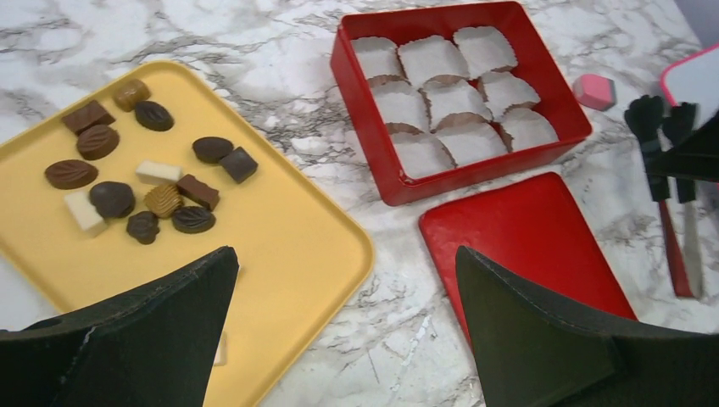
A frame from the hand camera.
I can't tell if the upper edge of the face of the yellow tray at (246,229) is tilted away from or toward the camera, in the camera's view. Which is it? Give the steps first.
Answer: Normal (right, down, forward): (0.23, -0.35, -0.91)
Result: Away.
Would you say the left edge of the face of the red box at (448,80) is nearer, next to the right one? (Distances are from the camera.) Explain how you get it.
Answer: Normal (right, down, forward): (0.20, -0.27, -0.94)
Result: Yep.
